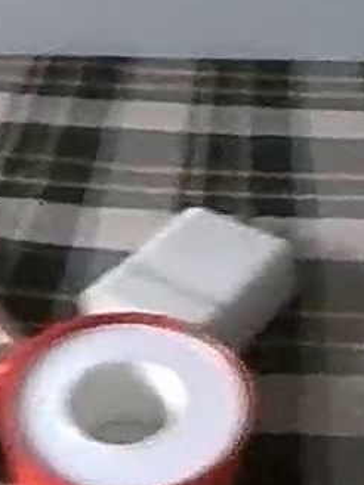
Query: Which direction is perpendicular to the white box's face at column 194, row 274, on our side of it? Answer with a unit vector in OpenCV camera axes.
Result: x=0.00, y=-0.79, z=-0.62
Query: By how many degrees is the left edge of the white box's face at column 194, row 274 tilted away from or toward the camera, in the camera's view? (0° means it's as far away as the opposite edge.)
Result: 0°.
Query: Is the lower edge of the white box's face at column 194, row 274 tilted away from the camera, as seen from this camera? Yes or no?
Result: No.
